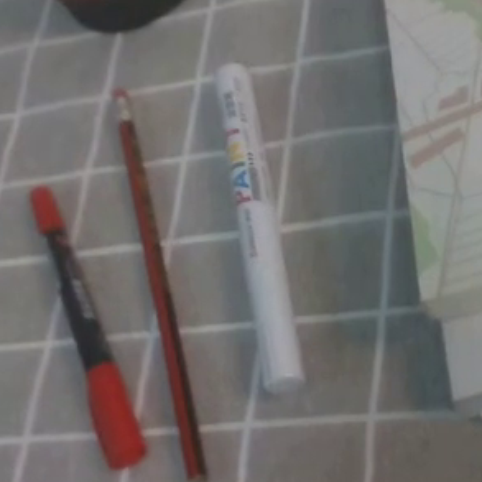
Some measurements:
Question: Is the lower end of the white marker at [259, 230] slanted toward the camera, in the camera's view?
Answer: Yes

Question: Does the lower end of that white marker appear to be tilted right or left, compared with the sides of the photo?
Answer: Right

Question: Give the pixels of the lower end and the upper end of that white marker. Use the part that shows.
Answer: [285, 391] and [231, 64]

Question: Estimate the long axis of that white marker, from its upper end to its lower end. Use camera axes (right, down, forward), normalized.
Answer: (0.12, 0.83, -0.54)

